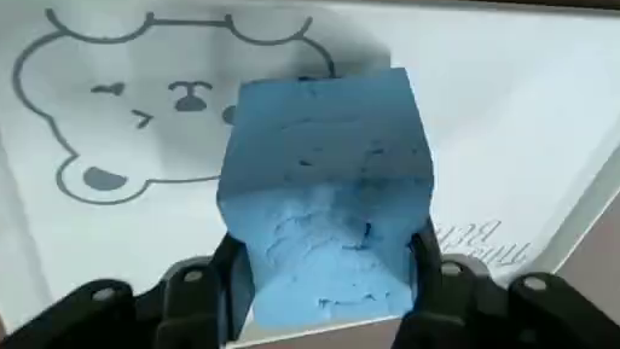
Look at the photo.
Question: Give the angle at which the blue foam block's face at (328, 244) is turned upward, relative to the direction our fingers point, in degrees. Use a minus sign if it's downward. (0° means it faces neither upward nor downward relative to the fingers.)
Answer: -15

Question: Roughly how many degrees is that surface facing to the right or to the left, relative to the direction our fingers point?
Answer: to the right by 4 degrees

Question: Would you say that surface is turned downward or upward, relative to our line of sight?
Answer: downward

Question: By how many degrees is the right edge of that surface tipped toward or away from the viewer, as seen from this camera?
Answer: 0 degrees

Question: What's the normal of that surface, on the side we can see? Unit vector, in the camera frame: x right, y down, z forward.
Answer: x=-0.04, y=0.58, z=-0.81

